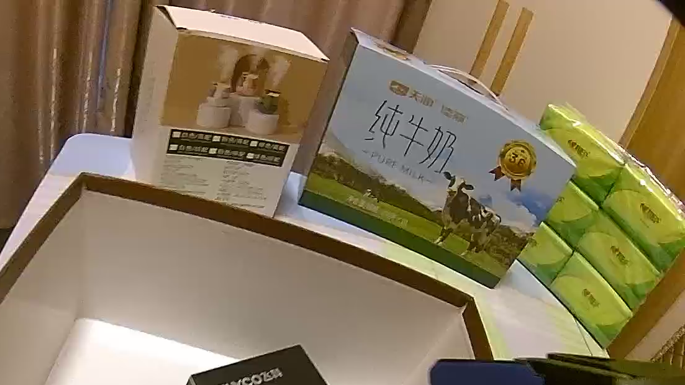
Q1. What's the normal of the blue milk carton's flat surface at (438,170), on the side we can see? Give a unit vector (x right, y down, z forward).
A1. [0.03, 0.43, -0.90]

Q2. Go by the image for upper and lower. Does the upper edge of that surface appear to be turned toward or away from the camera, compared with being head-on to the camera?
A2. Toward.

